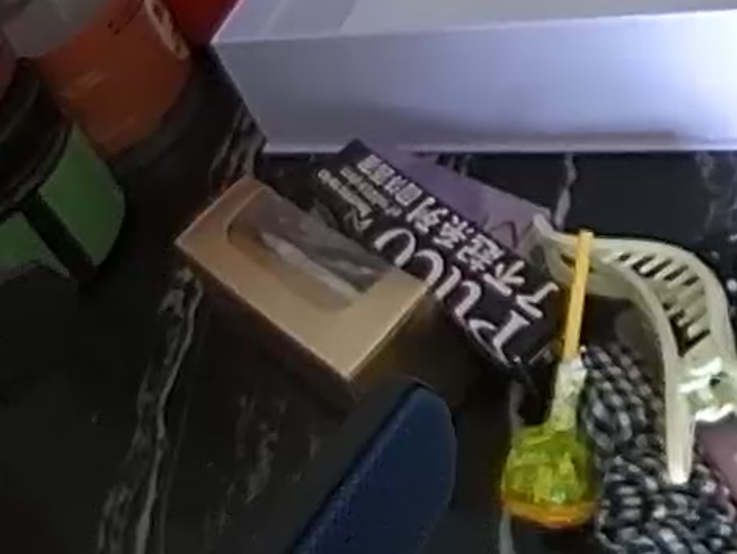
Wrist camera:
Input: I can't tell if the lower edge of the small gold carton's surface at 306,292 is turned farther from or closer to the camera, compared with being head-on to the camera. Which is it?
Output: closer
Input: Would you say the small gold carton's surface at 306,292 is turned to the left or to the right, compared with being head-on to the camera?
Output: left
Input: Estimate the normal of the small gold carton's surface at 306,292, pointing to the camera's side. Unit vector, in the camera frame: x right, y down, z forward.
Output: x=-0.43, y=-0.59, z=-0.68
